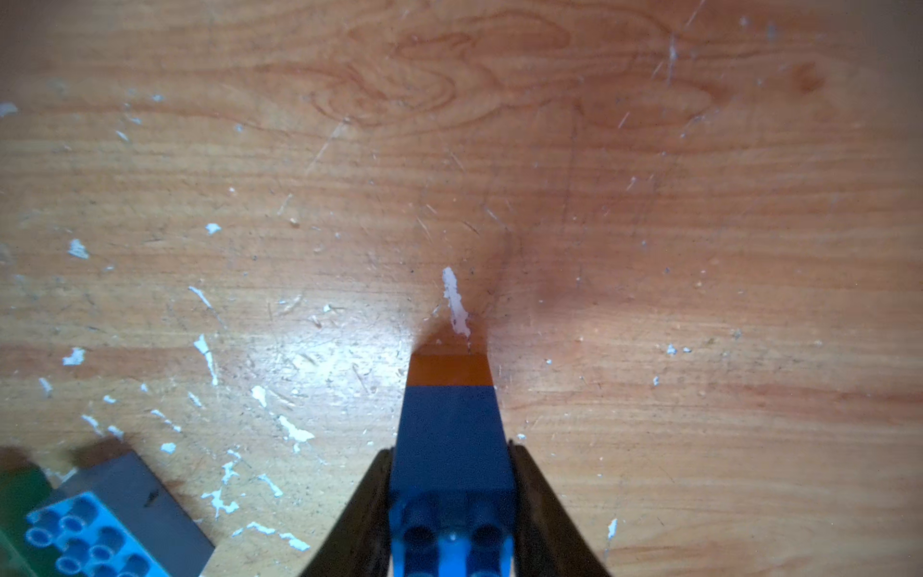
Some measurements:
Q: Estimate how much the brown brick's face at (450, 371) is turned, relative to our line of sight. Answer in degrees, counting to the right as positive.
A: 2
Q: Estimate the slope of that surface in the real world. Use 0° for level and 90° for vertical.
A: 86°
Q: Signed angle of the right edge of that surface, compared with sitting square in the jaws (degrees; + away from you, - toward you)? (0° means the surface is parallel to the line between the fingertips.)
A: 1
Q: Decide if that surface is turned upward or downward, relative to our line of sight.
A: up
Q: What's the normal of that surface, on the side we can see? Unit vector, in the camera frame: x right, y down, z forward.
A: x=0.04, y=-0.92, z=-0.40
